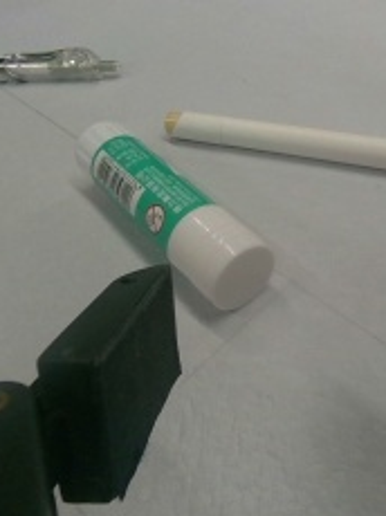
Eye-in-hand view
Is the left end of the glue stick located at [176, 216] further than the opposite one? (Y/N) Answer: Y
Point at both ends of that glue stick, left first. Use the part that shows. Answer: [86, 130] and [257, 294]
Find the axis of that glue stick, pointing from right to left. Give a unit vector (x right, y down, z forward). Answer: x=-0.56, y=-0.57, z=0.60
